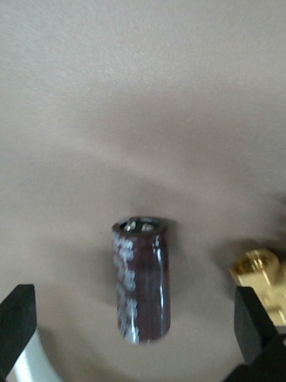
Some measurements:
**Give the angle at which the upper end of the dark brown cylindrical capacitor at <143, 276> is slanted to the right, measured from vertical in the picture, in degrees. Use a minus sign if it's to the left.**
-1

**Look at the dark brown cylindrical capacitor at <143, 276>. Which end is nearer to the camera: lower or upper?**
the upper end

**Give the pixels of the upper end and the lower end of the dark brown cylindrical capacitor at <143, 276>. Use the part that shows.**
<142, 216> and <144, 342>

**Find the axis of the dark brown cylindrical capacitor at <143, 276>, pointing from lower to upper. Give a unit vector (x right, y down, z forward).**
x=-0.02, y=-0.97, z=-0.25

